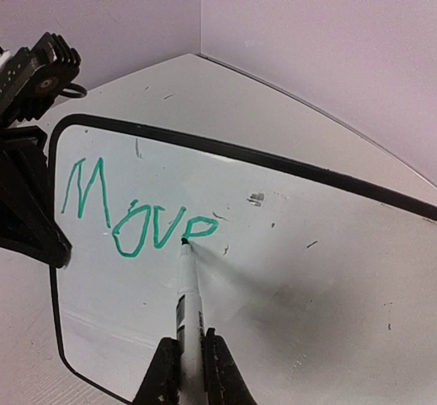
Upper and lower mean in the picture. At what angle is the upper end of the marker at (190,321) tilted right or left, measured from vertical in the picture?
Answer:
Left by 3 degrees.
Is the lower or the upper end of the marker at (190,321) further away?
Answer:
Upper.
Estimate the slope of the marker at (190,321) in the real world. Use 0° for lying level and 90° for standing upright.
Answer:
23 degrees.
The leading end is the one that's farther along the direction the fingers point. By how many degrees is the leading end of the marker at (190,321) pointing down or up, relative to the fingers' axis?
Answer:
0 degrees.
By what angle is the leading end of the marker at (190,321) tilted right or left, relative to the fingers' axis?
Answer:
Left by 2 degrees.
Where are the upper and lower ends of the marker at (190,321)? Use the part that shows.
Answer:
(186,238) and (194,404)
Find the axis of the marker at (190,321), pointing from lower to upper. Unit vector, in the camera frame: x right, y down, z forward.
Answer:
x=-0.12, y=-0.45, z=0.89
